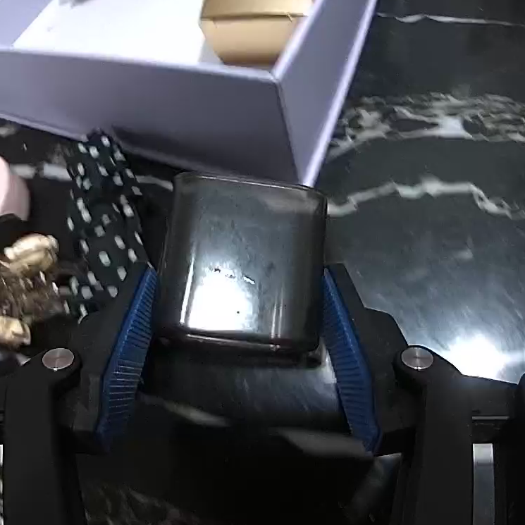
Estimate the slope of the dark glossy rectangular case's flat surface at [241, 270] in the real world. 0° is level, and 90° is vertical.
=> 6 degrees
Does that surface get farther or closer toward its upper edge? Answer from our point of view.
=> farther
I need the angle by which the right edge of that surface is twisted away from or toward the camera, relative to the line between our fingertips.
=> toward by 8 degrees
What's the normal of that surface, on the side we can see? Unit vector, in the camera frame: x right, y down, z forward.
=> [-0.08, -0.37, -0.93]
